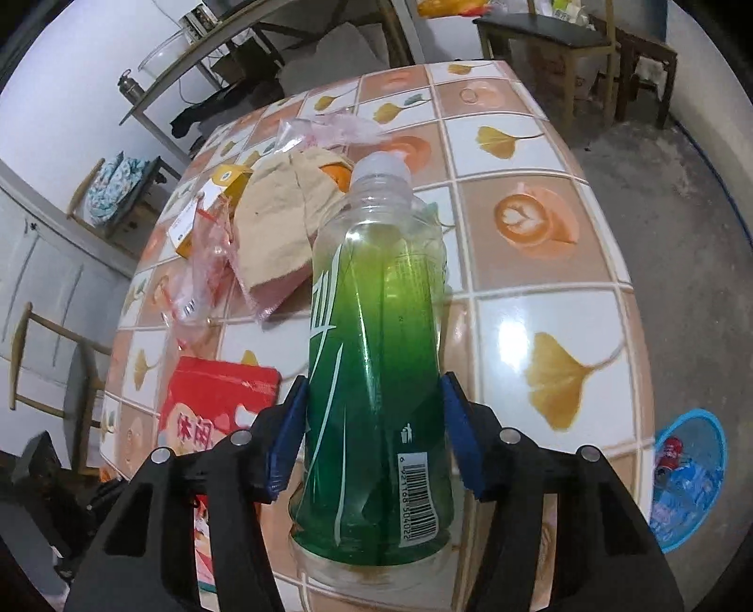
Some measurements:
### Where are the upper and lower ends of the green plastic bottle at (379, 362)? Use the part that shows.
(389, 153) and (366, 567)

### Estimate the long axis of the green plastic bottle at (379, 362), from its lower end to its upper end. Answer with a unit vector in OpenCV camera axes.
(0.06, -0.90, 0.43)

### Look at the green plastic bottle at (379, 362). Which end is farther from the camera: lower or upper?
the upper end

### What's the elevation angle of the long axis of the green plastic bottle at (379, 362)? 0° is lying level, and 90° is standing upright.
2 degrees

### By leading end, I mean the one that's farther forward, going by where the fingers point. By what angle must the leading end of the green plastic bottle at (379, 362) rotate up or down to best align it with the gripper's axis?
turn it 51 degrees down

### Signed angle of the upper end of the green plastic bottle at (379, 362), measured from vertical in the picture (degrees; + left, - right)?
-3

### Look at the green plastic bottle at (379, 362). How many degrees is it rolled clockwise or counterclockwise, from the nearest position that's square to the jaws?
4 degrees clockwise

